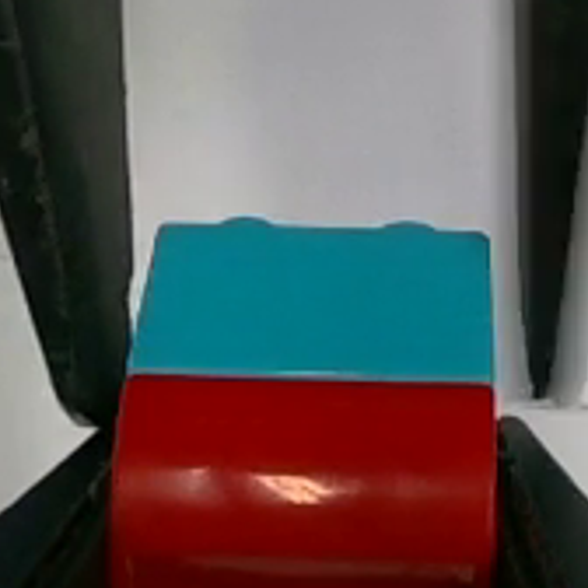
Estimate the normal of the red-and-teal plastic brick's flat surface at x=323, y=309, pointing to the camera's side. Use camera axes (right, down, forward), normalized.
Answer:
x=-0.04, y=-0.62, z=-0.78
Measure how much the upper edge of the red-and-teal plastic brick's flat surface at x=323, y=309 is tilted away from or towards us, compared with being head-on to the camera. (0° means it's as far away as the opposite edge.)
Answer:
38° away from us
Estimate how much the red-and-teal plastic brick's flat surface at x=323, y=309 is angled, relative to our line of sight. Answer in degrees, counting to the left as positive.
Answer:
1
